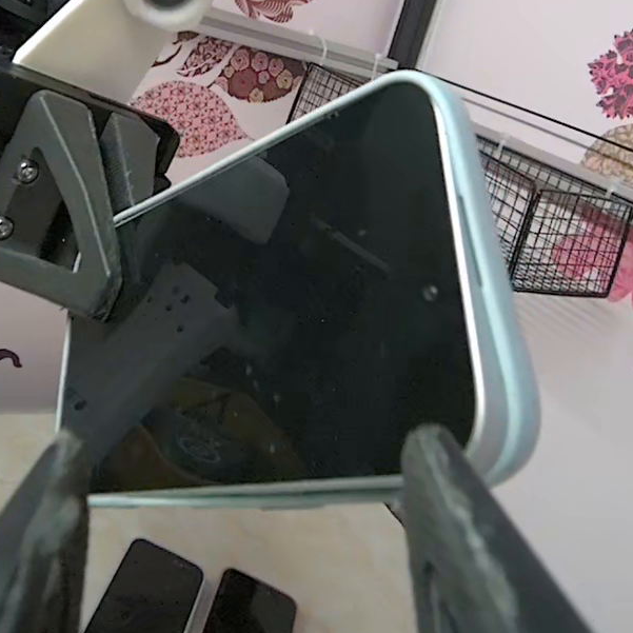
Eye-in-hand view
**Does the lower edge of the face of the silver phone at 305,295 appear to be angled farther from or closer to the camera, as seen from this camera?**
Closer to the camera

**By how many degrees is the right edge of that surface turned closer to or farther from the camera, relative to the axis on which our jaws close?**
Closer to the camera by 50°

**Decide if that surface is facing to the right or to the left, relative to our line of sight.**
To the left

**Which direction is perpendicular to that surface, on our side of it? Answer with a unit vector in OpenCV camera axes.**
(-0.71, -0.12, -0.69)

